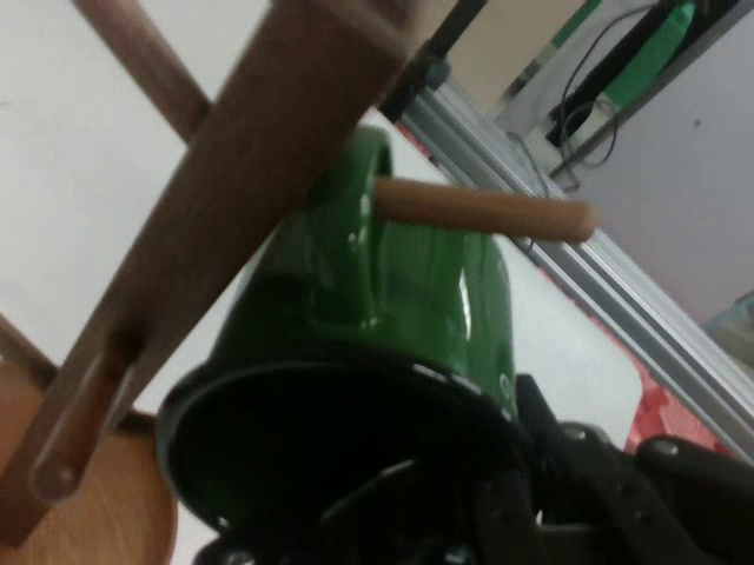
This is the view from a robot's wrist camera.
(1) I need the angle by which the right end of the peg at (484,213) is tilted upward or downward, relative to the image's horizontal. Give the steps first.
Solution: Ends: right (598,226); left (375,201)
Result: 6 degrees downward.
